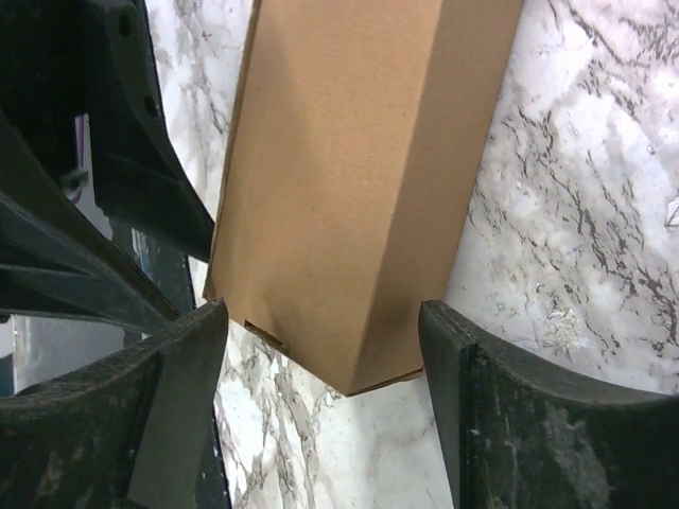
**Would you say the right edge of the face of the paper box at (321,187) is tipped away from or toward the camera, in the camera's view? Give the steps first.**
Normal (right, down, forward): x=-0.65, y=-0.02, z=-0.76
Result: toward

